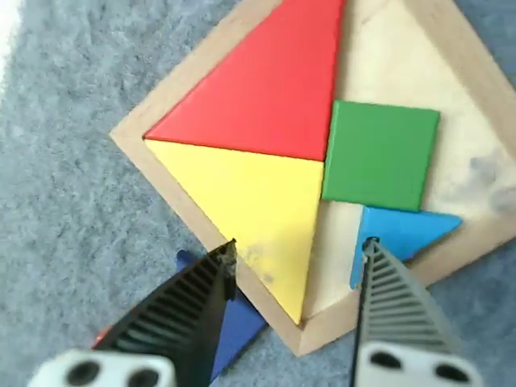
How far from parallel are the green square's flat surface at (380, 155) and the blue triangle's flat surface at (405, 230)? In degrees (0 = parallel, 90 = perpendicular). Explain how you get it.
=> Normal (right, down, forward): (-0.16, 0.23, -0.96)
Other normal: (-0.14, 0.26, -0.95)
Result: 2°.
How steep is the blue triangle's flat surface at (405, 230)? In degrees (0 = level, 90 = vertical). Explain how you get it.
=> Normal (right, down, forward): (-0.14, 0.26, -0.95)
Up: (-0.17, 0.25, -0.95)
Result: 2°.
